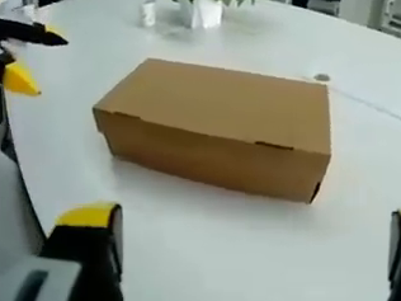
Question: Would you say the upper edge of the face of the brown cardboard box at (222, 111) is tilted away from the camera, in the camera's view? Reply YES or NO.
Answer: YES

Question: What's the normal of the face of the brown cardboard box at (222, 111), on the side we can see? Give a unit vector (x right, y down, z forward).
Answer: [-0.06, -0.72, -0.70]

